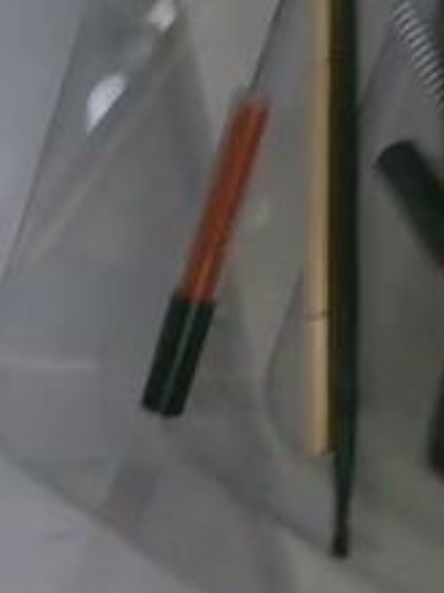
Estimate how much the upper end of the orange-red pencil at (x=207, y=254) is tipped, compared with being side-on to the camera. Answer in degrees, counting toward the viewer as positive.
5
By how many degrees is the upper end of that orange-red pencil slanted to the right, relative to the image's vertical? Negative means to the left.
16
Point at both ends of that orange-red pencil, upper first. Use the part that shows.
(x=255, y=93) and (x=159, y=415)
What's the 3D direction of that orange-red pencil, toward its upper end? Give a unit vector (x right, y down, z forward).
[0.28, -0.95, -0.12]
